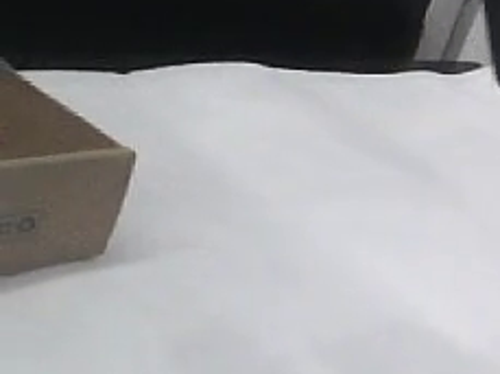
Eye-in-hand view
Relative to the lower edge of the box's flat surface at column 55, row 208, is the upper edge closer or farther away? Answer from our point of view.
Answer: closer
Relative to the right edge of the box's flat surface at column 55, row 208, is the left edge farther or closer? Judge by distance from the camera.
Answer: closer
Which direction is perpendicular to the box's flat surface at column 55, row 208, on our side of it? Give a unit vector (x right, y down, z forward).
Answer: (0.66, 0.47, -0.58)
